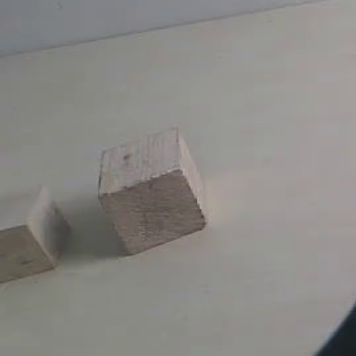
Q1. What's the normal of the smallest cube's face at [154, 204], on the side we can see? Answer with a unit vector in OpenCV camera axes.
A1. x=0.05, y=0.55, z=-0.83

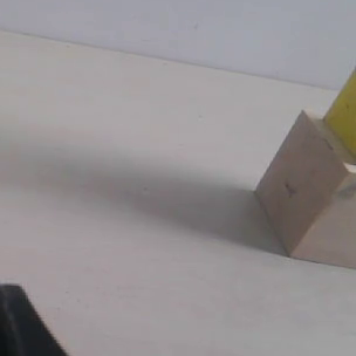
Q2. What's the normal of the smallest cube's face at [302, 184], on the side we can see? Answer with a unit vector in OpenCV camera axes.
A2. x=-0.92, y=-0.13, z=-0.38

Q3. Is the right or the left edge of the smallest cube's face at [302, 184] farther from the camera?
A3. left

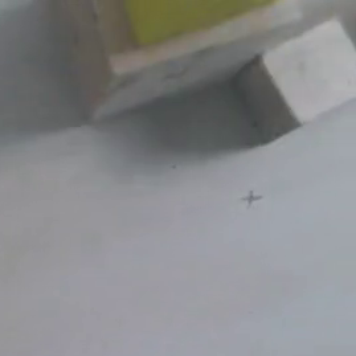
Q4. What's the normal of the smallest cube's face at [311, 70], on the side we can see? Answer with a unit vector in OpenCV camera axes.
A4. x=0.25, y=-0.18, z=-0.95

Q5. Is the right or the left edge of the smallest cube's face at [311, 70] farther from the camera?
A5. right

